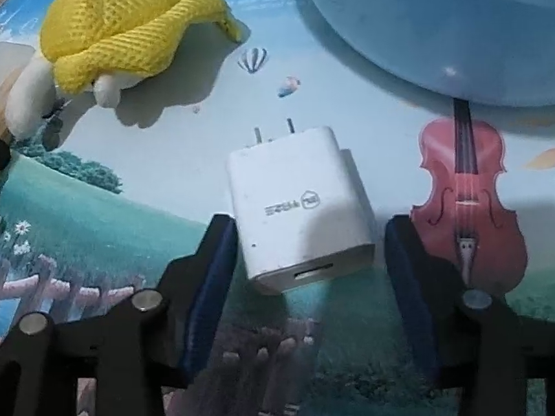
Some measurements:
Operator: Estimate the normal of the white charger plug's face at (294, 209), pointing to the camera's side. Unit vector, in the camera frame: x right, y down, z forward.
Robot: (-0.18, -0.41, -0.89)
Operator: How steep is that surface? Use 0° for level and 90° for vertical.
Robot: 3°
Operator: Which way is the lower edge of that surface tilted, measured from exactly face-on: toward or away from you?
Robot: Toward
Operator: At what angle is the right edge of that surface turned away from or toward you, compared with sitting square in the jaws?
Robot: 7° toward
